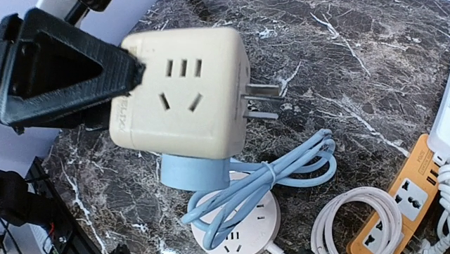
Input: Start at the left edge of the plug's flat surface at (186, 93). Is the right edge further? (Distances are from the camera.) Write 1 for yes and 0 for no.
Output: 0
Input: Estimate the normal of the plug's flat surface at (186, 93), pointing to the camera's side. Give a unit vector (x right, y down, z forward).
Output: (-0.17, -0.05, -0.99)
